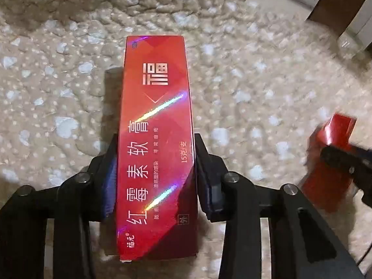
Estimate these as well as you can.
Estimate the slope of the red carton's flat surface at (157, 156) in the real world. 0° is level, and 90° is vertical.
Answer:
7°
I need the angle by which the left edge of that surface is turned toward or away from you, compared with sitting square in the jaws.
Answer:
1° toward
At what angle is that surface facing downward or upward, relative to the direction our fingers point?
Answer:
44° up
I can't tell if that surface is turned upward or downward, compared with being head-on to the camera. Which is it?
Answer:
up
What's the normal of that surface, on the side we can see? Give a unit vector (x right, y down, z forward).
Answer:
x=0.16, y=-0.24, z=-0.96
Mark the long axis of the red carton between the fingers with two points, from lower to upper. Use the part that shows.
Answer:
(157, 261) and (155, 35)
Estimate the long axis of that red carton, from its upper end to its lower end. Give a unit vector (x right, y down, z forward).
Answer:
x=0.06, y=0.97, z=-0.23
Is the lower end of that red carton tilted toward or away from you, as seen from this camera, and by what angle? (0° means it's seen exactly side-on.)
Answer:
15° toward
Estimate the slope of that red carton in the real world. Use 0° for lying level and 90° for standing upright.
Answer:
5°
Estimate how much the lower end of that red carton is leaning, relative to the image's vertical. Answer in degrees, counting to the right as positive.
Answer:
0
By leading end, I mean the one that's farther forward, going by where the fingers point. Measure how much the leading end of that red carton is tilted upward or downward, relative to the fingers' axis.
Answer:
46° up
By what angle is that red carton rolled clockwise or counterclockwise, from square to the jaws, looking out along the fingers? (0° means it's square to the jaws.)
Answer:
0°
